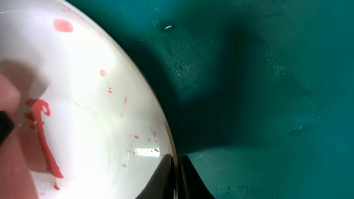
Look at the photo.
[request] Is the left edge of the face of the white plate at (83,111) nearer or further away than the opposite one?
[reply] further away
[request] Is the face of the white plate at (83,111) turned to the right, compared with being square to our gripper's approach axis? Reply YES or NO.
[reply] NO
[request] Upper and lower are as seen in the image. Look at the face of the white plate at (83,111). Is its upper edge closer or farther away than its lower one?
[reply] closer
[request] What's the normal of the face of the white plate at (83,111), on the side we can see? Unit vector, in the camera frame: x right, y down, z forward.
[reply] x=-0.18, y=0.31, z=-0.94
